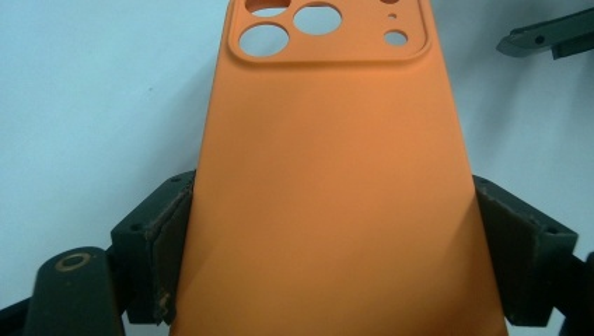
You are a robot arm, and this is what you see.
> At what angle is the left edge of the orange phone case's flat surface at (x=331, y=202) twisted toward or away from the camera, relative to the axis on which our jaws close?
away from the camera by 1°
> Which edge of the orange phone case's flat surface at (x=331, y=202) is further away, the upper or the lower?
the upper edge
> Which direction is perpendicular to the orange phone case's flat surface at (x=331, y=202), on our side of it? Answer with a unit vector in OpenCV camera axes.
(-0.02, -0.30, -0.95)
